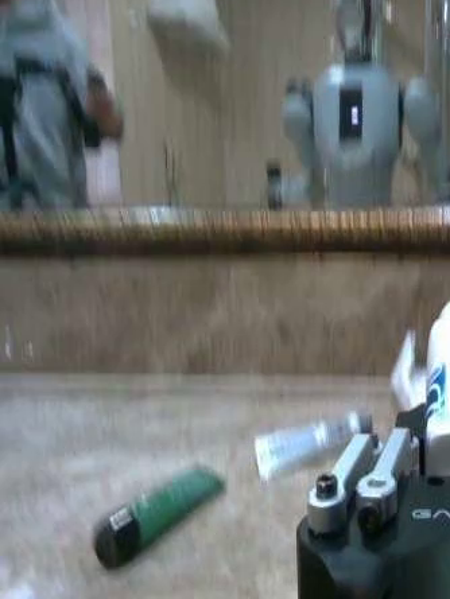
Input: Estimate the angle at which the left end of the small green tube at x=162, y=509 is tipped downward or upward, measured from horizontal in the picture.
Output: 35° down
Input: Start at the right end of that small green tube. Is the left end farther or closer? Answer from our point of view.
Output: Closer
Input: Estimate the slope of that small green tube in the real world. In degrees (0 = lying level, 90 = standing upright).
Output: 76°
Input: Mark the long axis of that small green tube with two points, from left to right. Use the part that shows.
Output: x=97, y=555 and x=218, y=470
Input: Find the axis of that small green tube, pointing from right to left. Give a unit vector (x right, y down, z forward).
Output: [-0.64, 0.09, -0.76]
